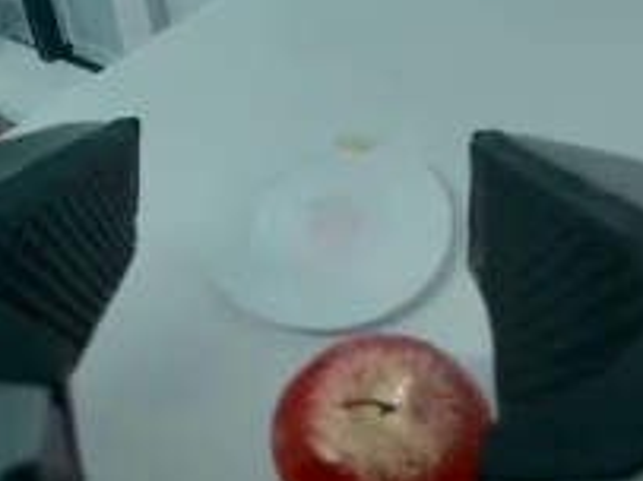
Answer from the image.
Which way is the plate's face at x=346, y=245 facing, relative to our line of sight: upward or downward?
Up.
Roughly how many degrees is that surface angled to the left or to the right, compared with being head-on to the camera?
4 deg left.
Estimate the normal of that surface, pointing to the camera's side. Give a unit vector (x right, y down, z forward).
(-0.10, -0.49, -0.87)
